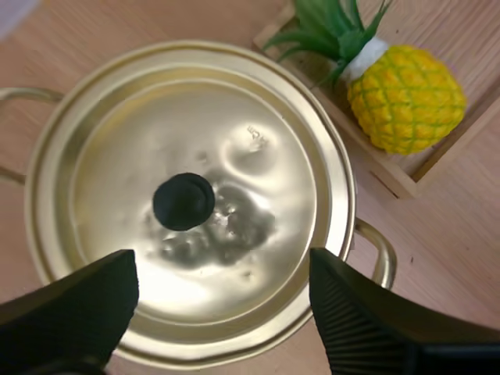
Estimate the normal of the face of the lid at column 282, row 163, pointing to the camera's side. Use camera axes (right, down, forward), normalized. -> [-0.01, -0.02, -1.00]
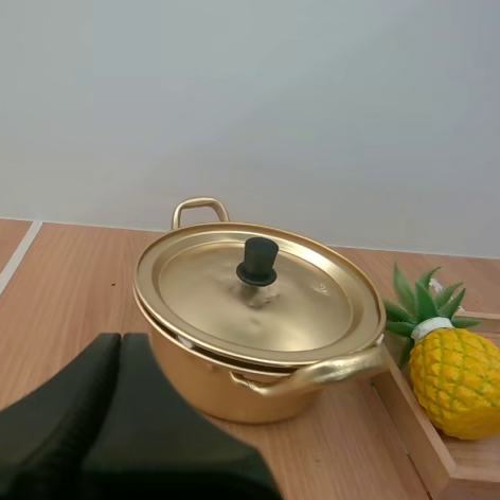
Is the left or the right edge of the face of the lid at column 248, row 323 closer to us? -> Left.
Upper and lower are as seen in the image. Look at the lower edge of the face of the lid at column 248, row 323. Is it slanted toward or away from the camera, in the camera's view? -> Toward.
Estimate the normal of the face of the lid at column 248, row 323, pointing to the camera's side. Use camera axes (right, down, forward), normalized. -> [0.16, -0.87, -0.46]
